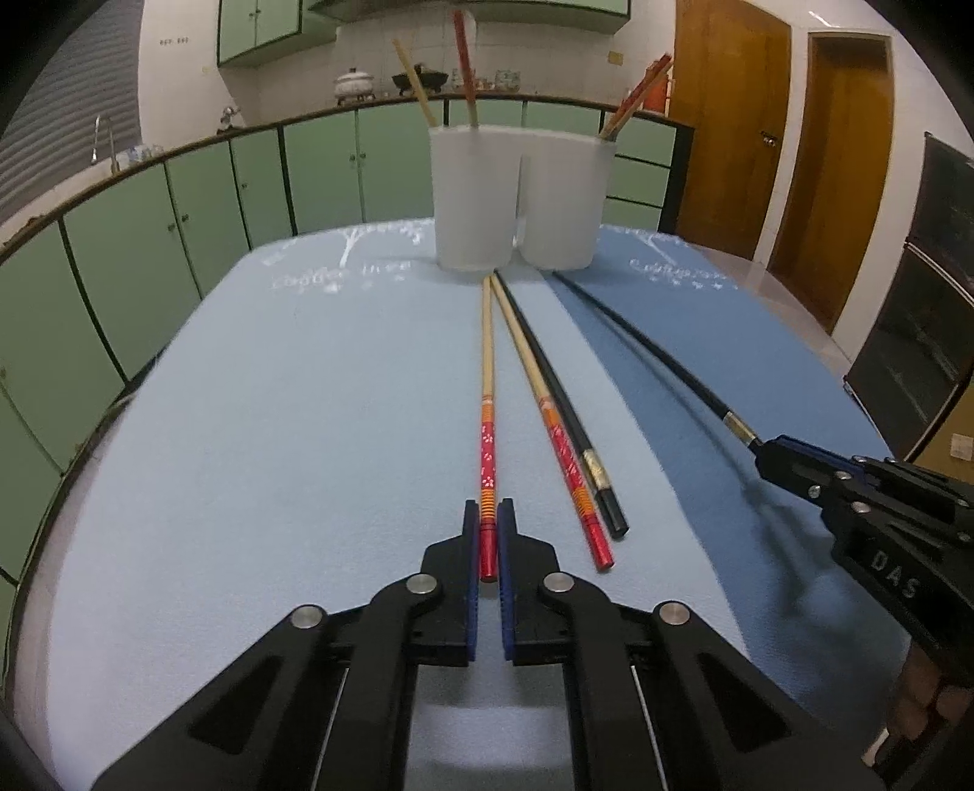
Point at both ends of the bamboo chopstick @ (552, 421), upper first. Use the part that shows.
(491, 275) and (605, 569)

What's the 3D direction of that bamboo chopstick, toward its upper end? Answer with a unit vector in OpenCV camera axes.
x=-0.16, y=-0.67, z=0.73

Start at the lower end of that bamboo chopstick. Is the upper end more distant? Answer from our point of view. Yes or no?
yes

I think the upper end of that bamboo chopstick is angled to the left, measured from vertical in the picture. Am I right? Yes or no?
yes

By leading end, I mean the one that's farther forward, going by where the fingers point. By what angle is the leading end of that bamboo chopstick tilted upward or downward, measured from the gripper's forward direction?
30 degrees up

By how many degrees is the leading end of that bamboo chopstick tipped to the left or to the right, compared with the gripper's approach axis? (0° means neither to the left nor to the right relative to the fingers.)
11 degrees left

